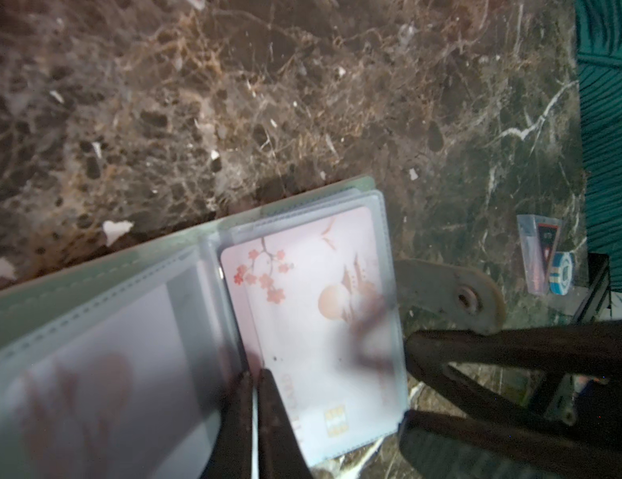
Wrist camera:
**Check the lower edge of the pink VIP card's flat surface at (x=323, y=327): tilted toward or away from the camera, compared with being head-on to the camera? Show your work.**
Normal (right, down, forward): (0.37, 0.16, -0.91)
Result: Away

